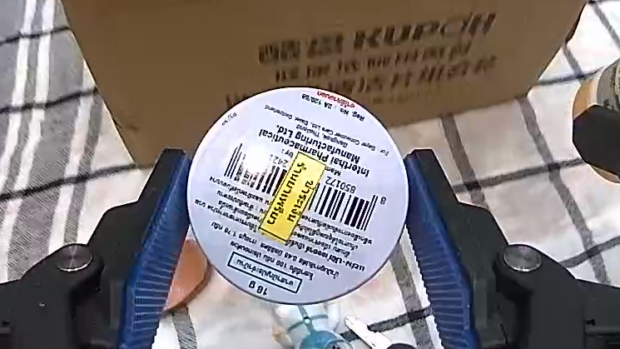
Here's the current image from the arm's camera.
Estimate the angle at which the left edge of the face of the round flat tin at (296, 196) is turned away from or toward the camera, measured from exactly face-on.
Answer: 1 degree away
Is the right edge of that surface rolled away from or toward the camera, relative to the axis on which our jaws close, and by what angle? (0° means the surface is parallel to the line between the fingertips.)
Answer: 2 degrees toward
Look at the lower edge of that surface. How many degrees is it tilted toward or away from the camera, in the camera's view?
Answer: 2 degrees toward
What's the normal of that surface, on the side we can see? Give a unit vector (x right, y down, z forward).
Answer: x=0.01, y=-0.07, z=-1.00
